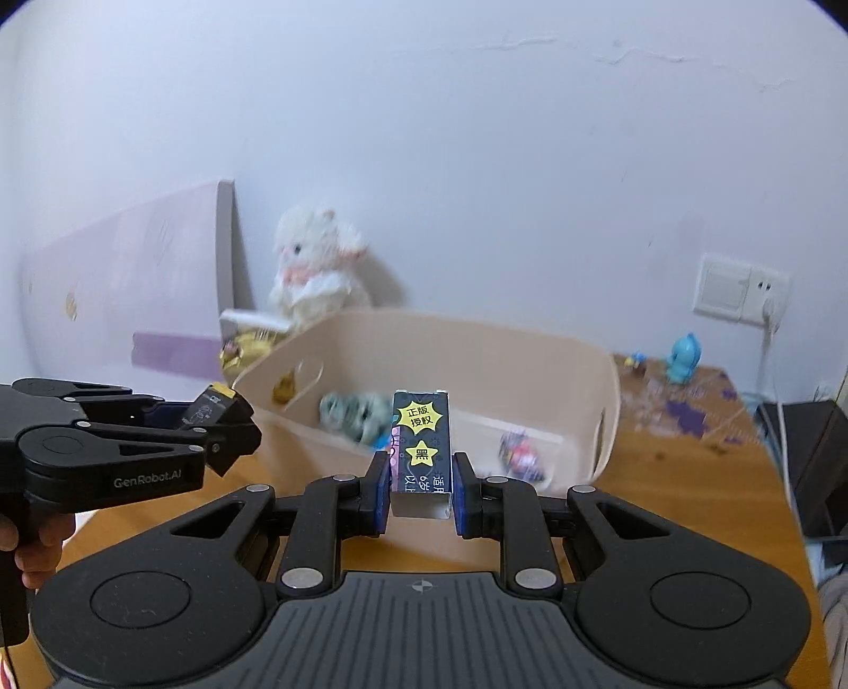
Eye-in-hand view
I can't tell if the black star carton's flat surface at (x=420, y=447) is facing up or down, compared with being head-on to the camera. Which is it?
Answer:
up
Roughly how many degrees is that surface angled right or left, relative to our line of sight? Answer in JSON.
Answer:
{"direction": "left", "degrees": 7}
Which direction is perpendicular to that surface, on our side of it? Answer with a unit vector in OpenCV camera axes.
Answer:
(-0.09, -0.75, -0.66)
